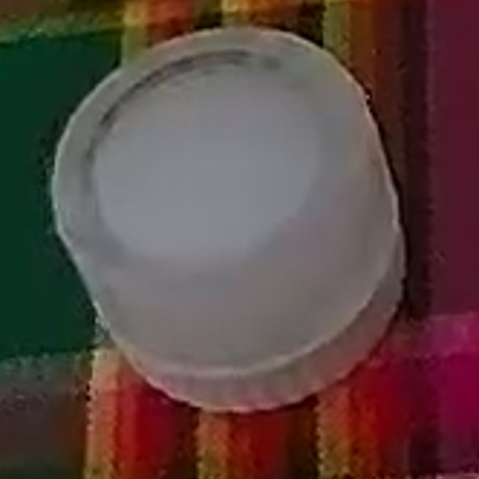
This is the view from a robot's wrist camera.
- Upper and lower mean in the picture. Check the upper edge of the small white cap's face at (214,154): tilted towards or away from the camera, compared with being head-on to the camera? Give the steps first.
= Normal (right, down, forward): x=-0.22, y=-0.52, z=-0.83
Result: Away.
